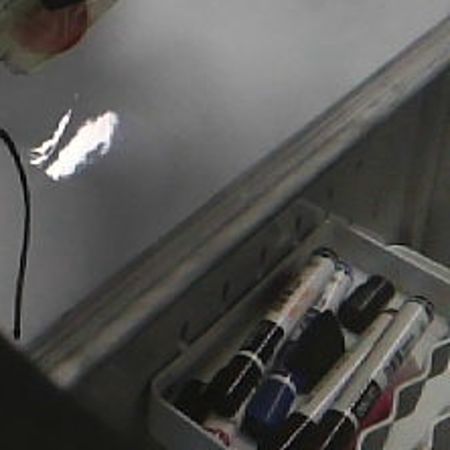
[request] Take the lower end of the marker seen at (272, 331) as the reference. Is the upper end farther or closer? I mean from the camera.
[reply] farther
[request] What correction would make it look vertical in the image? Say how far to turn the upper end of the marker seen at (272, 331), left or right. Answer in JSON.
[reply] {"turn": "left", "degrees": 36}
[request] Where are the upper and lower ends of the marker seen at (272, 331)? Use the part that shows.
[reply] (331, 252) and (214, 411)
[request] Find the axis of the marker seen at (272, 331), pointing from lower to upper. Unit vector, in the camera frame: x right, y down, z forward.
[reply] (0.43, -0.49, 0.76)
